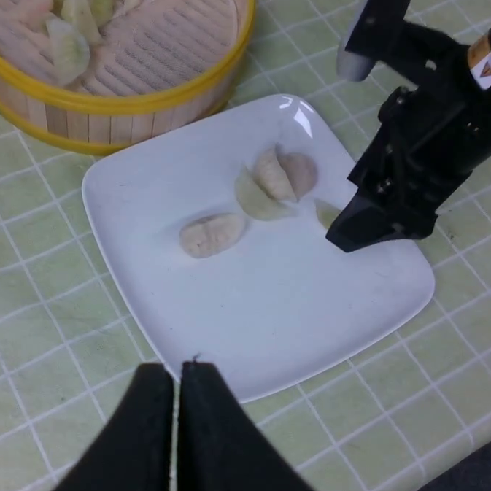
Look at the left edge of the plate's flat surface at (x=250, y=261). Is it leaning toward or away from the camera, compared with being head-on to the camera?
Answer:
toward
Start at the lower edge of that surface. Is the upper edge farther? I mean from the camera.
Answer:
yes
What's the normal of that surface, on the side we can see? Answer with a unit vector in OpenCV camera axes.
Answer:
(0.21, -0.41, -0.89)
